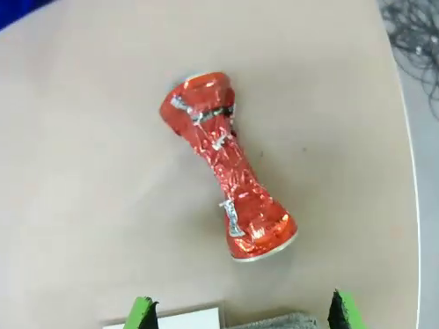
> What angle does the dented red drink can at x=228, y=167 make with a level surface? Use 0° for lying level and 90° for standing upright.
1 degree
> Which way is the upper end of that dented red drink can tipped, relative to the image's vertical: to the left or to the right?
To the left
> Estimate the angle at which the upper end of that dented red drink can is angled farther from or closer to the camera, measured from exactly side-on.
Closer to the camera by 4 degrees
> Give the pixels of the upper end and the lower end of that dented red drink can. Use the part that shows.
x=186, y=78 and x=269, y=255
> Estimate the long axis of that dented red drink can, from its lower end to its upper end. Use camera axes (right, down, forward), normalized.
(-0.43, -0.90, -0.05)
